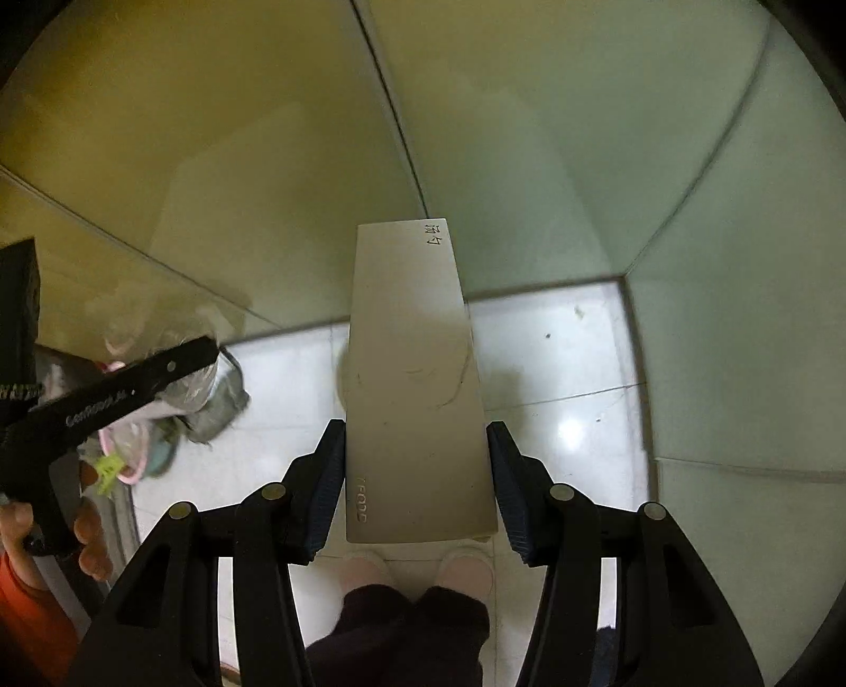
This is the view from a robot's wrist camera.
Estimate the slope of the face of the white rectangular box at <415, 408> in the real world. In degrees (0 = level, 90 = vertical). 18°
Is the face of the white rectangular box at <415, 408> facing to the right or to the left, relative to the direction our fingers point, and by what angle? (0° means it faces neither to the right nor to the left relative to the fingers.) 5° to the left
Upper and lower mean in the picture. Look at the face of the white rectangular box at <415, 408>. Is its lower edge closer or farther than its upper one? closer
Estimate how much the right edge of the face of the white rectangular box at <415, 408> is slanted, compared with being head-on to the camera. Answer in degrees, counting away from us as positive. -3
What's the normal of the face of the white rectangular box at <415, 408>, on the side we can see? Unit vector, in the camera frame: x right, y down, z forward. (-0.03, -0.47, -0.88)
